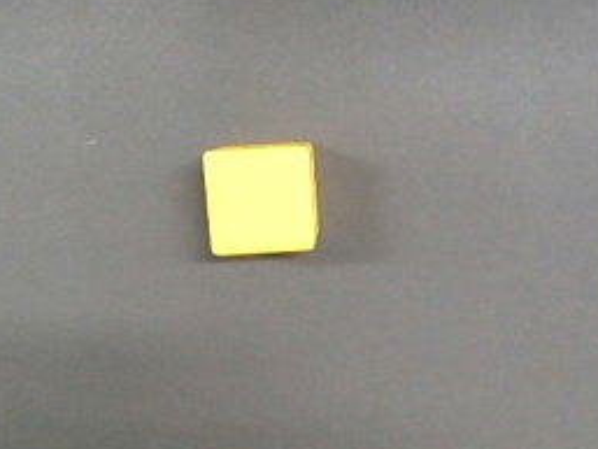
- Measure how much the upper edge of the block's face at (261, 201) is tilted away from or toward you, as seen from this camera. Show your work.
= Normal (right, down, forward): [0.01, 0.07, -1.00]
Result: 2 degrees toward
